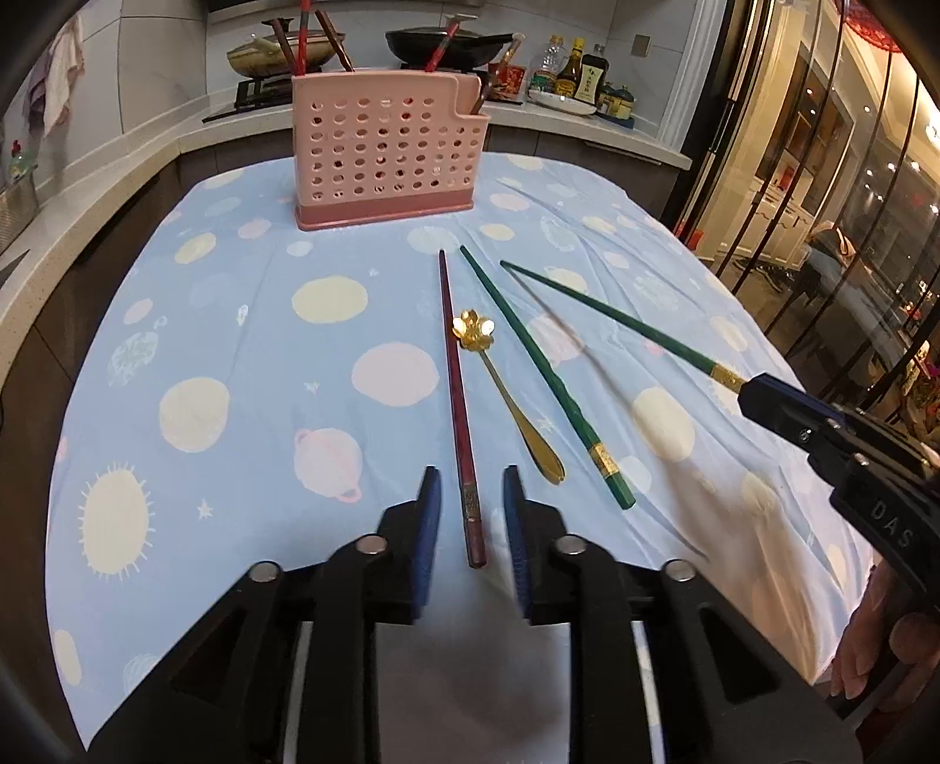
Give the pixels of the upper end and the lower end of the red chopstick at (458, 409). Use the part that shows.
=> (440, 249) and (478, 568)
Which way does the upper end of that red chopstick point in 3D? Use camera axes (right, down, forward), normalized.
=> [-0.12, -0.78, 0.61]
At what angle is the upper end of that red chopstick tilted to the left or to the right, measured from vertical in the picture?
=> 7 degrees left.
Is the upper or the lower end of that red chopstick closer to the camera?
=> Lower.
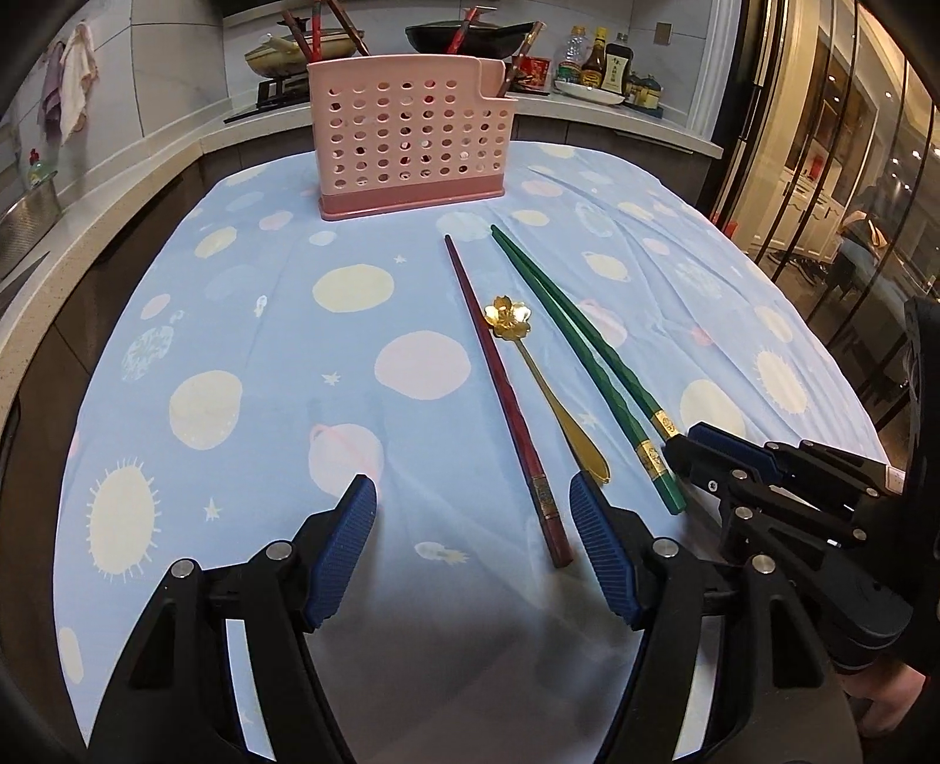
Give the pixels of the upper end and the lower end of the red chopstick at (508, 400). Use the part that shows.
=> (445, 235) and (566, 565)
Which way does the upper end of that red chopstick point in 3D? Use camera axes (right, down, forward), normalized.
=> [-0.23, -0.77, 0.59]
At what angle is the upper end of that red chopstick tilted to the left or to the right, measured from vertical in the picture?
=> 20 degrees left.
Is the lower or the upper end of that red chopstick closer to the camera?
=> Lower.
